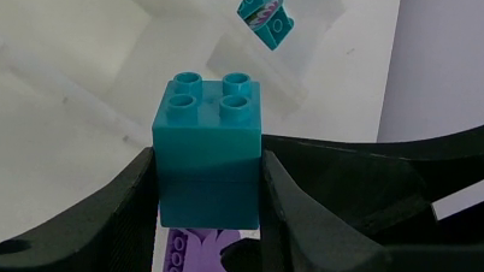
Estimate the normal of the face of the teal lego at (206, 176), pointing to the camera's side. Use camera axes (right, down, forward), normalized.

(0.01, 0.54, -0.84)

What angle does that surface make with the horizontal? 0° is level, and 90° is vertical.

47°.

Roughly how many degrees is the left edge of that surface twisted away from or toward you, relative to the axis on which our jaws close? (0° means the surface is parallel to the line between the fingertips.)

0°.

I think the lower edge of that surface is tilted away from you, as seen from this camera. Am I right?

Yes.

